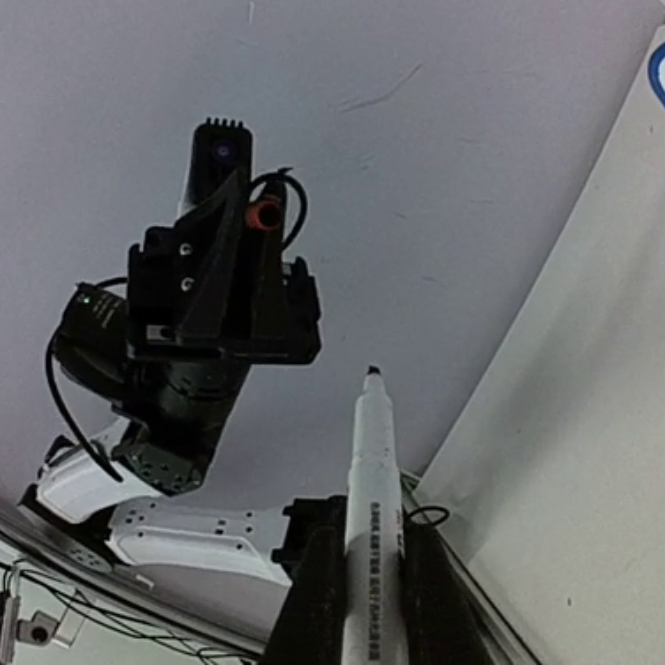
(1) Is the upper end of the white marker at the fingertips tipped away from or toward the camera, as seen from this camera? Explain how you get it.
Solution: Ends: upper (x=374, y=366); lower (x=374, y=664)
Axis, lower to upper (right, down, forward): [0.06, -0.50, 0.87]
Result: away from the camera
